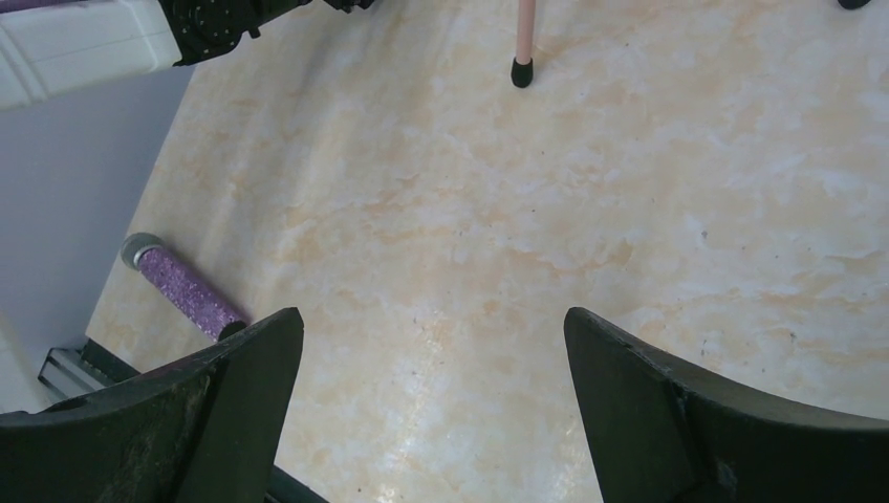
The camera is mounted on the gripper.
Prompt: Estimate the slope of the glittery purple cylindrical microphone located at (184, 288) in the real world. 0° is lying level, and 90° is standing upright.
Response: 3°

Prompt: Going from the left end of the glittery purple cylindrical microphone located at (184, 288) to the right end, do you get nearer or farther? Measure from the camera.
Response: nearer

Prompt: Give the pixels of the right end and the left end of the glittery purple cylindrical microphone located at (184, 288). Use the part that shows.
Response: (235, 336) and (129, 236)

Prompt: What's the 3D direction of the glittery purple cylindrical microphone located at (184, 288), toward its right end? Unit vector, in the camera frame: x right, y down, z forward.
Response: [0.77, 0.43, -0.46]

